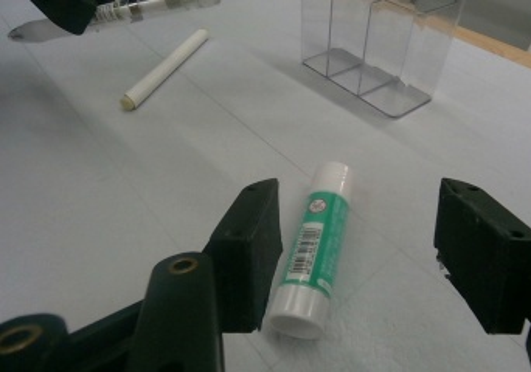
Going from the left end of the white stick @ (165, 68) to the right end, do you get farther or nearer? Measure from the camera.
Farther.
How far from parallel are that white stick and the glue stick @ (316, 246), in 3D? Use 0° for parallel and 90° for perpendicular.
2°.
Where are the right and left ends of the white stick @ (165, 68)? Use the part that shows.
(206, 31) and (123, 107)
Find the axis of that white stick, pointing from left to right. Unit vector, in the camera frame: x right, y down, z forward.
x=0.29, y=-0.70, z=0.65
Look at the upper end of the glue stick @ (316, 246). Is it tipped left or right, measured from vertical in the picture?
Right.
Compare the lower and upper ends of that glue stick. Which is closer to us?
Lower.
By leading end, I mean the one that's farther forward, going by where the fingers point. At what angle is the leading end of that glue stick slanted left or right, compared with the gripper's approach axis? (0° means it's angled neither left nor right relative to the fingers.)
11° right.
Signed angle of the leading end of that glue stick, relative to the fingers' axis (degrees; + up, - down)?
29
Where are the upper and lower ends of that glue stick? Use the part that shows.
(336, 162) and (295, 337)
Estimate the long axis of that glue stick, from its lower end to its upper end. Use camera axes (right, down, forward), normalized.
x=0.29, y=-0.72, z=0.63
